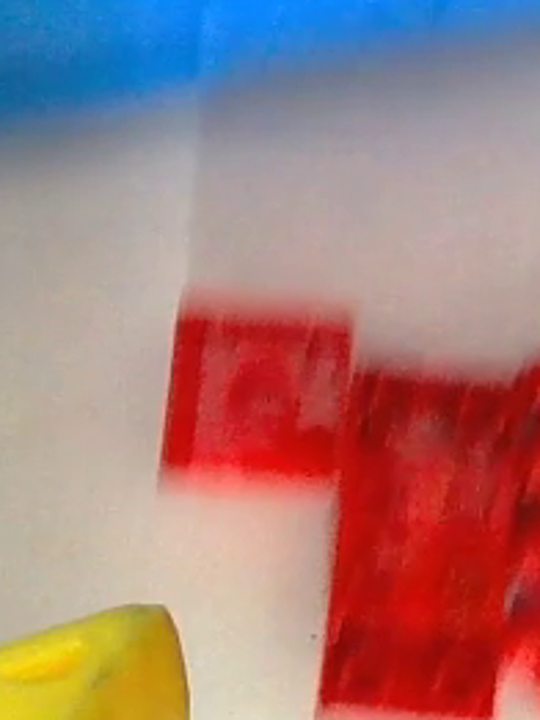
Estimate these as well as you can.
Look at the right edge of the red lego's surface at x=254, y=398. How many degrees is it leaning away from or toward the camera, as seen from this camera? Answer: Toward by 2 degrees.
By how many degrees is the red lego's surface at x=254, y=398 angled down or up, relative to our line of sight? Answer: Up by 4 degrees.
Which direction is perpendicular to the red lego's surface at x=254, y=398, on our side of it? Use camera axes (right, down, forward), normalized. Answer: [-0.01, -0.10, -0.99]
